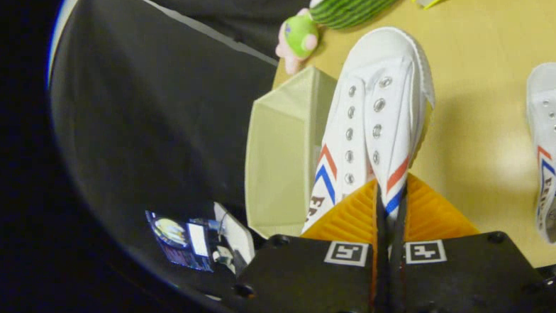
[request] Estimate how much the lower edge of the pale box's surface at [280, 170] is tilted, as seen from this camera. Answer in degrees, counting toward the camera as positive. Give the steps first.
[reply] Normal (right, down, forward): (0.53, -0.09, -0.84)
Result: 3
